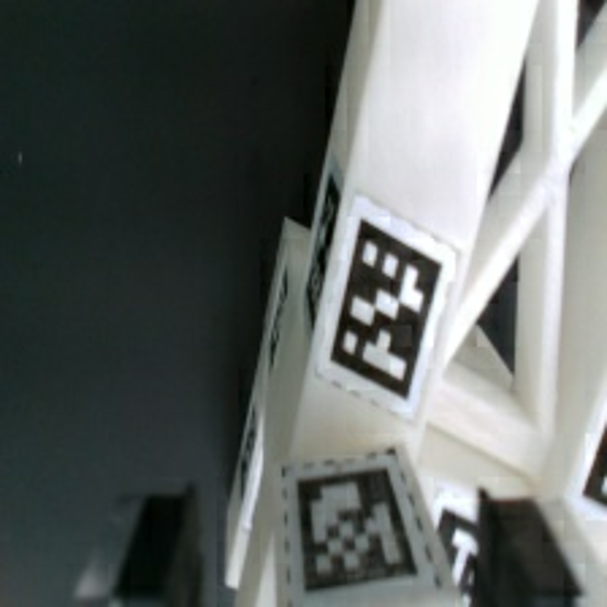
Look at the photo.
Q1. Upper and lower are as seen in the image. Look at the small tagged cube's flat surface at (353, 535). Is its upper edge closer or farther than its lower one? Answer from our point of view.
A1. farther

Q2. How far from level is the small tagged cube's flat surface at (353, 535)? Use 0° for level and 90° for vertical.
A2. 89 deg

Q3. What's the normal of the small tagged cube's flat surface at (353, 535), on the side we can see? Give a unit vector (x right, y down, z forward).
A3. x=-0.02, y=-0.94, z=-0.34

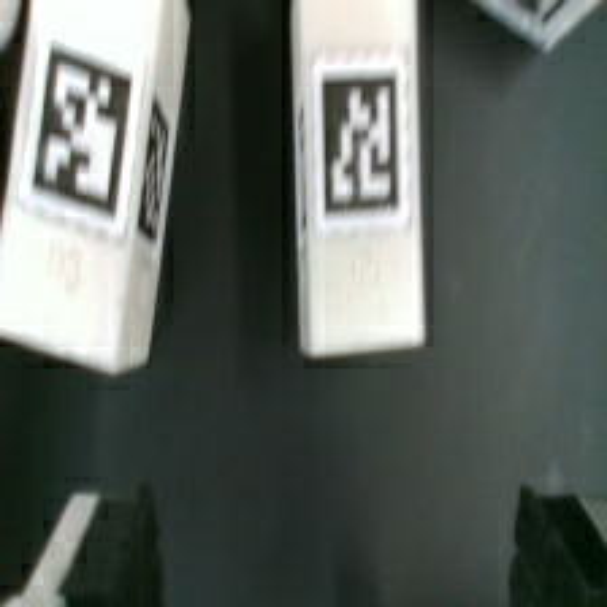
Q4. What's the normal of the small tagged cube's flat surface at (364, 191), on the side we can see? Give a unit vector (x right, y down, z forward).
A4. x=0.06, y=-0.04, z=-1.00

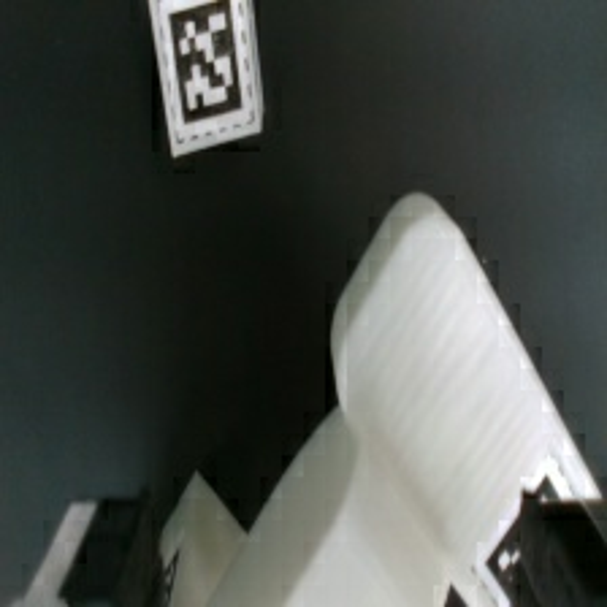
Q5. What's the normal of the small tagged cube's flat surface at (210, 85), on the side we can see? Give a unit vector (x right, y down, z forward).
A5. x=0.04, y=0.34, z=-0.94

